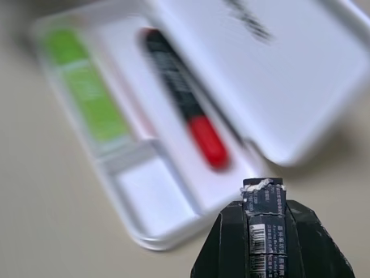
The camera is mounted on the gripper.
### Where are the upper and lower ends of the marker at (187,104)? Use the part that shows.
(148,30) and (222,168)

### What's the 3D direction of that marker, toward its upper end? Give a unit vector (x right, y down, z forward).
(-0.37, -0.75, 0.54)

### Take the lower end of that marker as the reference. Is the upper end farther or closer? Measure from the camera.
Farther.

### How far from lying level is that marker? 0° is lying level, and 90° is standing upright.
1 deg.

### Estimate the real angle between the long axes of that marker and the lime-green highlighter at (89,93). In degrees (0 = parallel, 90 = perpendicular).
5 deg.

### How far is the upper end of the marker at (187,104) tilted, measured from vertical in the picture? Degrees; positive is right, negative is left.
-28

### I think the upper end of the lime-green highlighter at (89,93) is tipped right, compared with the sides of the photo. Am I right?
No.

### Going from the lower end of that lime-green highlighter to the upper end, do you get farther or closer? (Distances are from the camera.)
Farther.

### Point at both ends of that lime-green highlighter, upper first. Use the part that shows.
(55,29) and (119,148)

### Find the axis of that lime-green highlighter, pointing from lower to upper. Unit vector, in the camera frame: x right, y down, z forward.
(-0.46, -0.73, 0.51)

